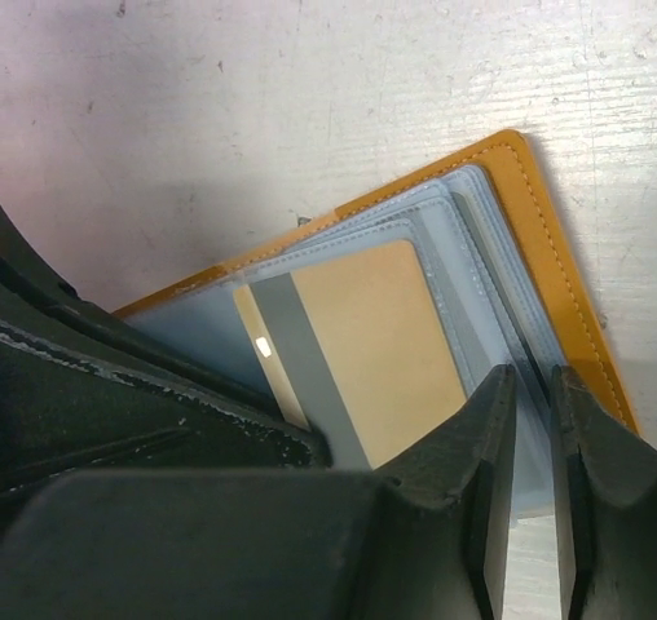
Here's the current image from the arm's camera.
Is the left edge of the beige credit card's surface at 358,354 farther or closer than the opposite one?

Farther.

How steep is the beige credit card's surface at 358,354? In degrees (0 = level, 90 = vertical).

7 deg.

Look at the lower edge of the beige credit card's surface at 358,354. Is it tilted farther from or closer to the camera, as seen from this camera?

Farther from the camera.

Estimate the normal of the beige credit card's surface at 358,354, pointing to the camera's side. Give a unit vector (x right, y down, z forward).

(-0.48, 0.26, -0.84)

